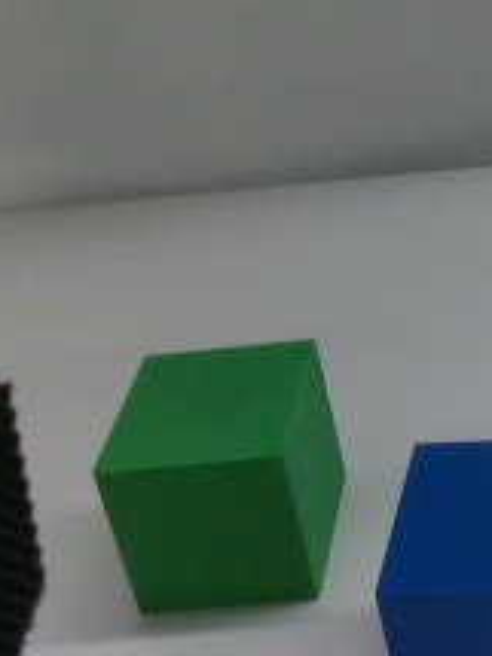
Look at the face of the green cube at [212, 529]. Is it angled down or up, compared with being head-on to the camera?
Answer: Down.
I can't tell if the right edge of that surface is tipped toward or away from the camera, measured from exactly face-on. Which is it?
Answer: Toward.
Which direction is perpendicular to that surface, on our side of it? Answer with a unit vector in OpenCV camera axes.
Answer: x=-0.16, y=0.58, z=-0.80
